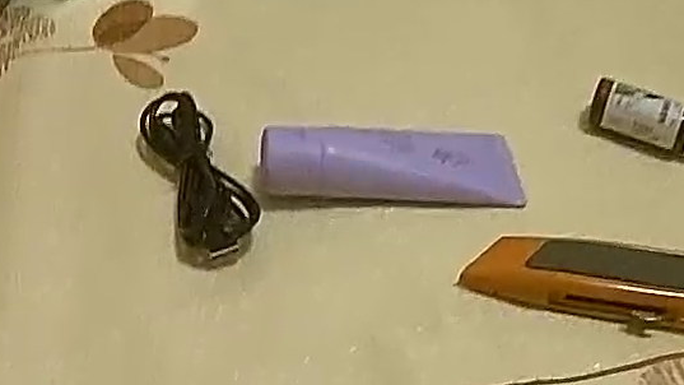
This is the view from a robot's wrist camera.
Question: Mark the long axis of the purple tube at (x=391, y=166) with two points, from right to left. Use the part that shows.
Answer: (x=525, y=174) and (x=257, y=160)

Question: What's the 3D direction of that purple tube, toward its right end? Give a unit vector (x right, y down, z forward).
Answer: x=0.97, y=0.04, z=0.23

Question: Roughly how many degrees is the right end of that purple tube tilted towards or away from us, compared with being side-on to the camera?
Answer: Away by 17 deg.

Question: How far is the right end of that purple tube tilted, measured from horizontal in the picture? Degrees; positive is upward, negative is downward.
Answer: -3

